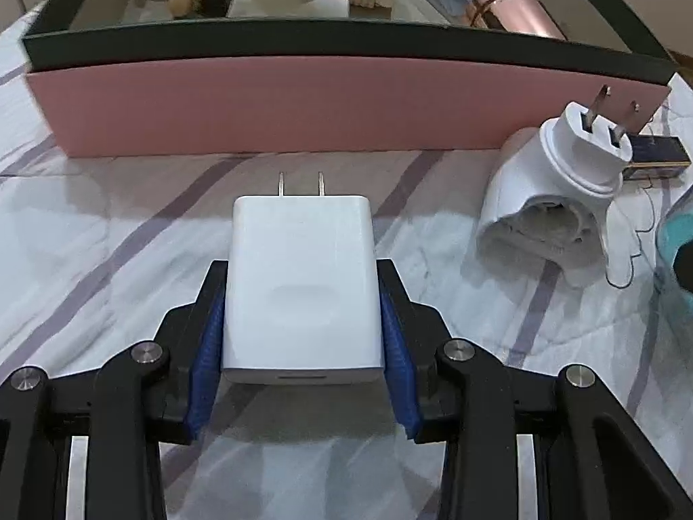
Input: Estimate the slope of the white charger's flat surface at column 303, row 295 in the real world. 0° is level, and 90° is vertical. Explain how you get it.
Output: Normal (right, down, forward): x=0.11, y=-0.40, z=-0.91
Up: x=0.17, y=-0.41, z=-0.90
Result: 3°
